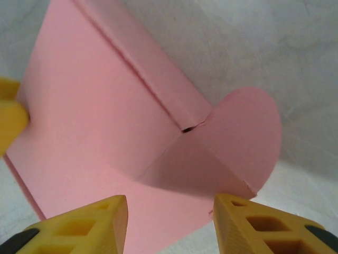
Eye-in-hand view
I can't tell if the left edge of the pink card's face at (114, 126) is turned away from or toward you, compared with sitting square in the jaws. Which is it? away from me
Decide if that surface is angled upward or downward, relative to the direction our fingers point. upward
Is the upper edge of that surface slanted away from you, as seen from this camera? nope
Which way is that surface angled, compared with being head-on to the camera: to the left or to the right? to the left
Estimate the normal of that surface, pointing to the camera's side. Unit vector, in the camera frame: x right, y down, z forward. x=-0.41, y=0.24, z=-0.88
